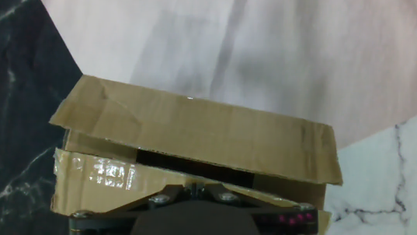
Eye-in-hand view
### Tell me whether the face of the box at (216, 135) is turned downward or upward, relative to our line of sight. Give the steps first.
Normal (right, down, forward): x=0.09, y=-0.58, z=-0.81
Result: up

